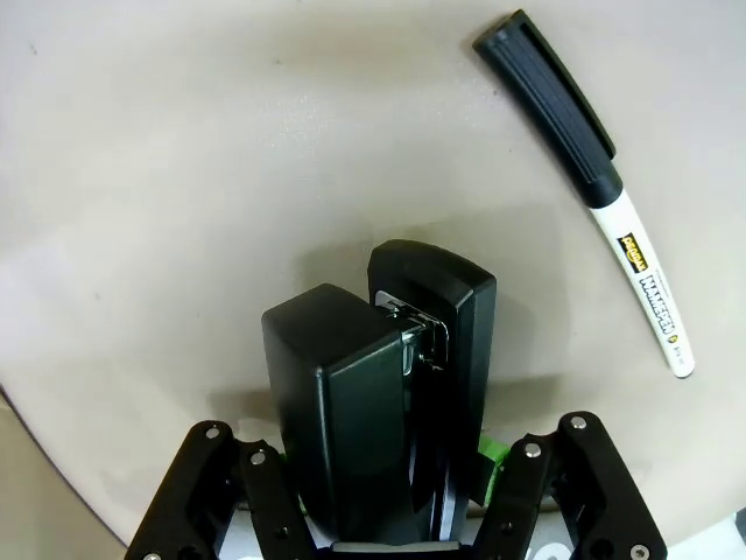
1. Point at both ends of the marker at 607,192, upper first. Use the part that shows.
498,23 and 683,378
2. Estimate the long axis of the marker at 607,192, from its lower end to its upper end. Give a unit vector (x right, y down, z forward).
x=-0.66, y=-0.63, z=-0.40
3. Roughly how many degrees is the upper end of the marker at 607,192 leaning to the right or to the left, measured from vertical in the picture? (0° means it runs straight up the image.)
left by 27°
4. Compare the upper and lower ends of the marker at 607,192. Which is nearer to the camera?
upper
